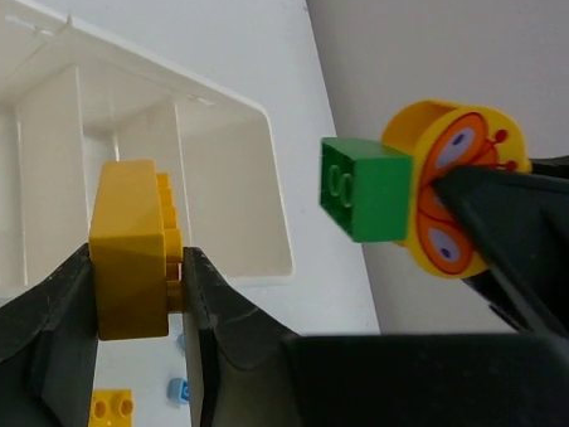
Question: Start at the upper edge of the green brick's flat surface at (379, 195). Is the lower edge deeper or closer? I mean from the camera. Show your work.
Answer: Normal (right, down, forward): x=0.13, y=0.28, z=-0.95
Result: Deeper.

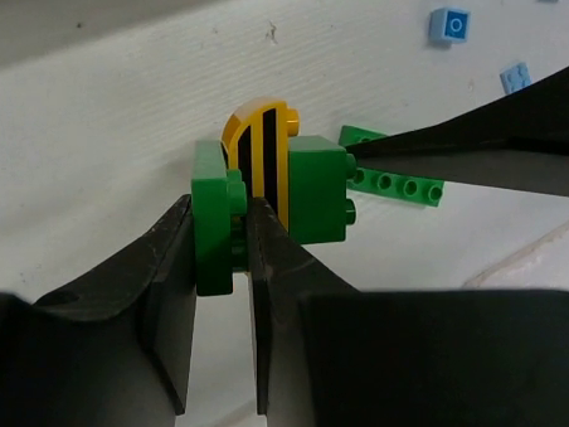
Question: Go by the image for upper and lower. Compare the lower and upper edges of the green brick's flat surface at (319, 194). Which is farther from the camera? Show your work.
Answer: Normal (right, down, forward): x=0.22, y=0.27, z=-0.94
Result: Lower.

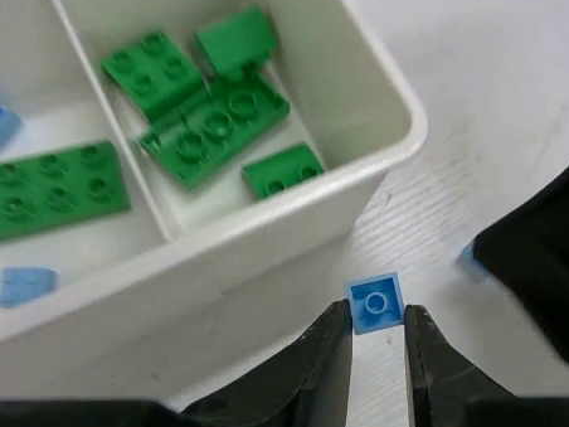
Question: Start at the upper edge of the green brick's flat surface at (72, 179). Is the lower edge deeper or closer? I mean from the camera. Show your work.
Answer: Normal (right, down, forward): x=-0.03, y=-0.34, z=-0.94
Result: Closer.

